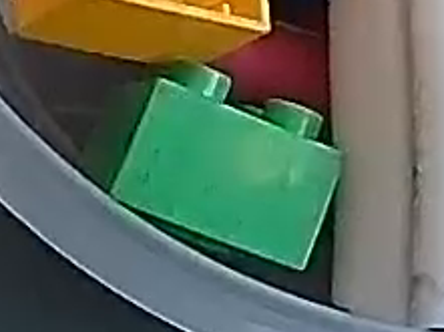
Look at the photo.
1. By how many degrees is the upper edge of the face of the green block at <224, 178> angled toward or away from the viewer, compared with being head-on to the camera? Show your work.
Normal (right, down, forward): x=0.30, y=0.00, z=-0.95
Result: Toward by 1°
